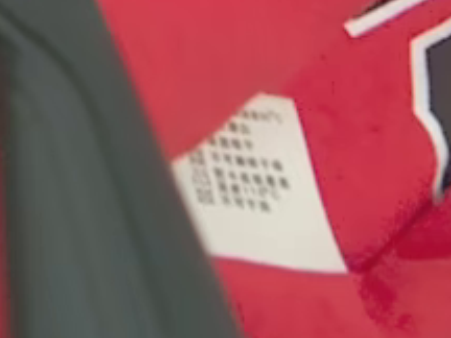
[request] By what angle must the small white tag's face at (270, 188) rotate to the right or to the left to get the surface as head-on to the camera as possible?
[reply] turn it 42° left
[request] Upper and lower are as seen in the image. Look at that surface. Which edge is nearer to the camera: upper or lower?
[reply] lower
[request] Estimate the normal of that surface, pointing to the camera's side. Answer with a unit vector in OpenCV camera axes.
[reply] (0.63, -0.23, -0.74)
